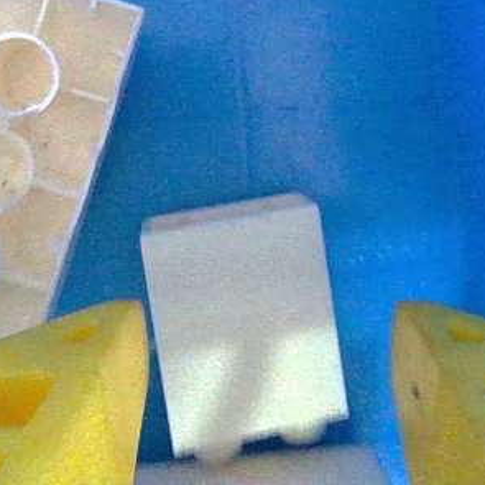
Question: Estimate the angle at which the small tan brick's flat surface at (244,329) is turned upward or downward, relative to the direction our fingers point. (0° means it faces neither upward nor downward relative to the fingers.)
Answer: Upward by 27°

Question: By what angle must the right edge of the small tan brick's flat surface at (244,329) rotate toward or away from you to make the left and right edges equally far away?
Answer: Turn it toward me by 6°

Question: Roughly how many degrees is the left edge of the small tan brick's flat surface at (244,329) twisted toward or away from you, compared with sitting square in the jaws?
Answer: Toward me by 8°

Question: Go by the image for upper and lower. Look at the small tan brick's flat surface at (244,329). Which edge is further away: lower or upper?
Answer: The lower edge

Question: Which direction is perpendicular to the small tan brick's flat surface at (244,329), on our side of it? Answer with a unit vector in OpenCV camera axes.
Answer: (0.10, 0.21, -0.97)

